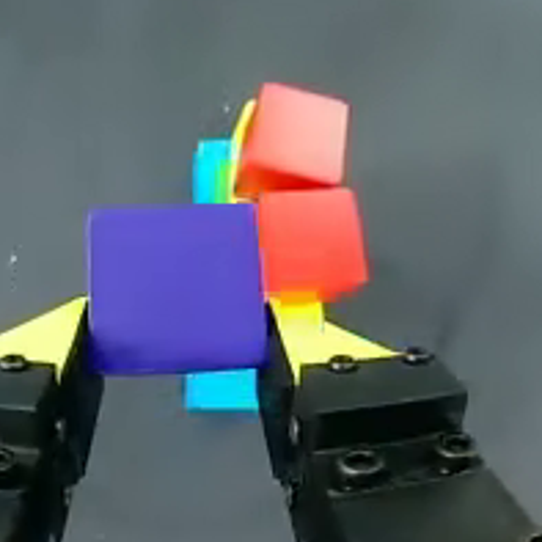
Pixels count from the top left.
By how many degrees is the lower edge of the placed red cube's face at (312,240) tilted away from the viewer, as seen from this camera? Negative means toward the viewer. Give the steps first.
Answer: Normal (right, down, forward): (0.20, -0.26, -0.95)
Result: -19
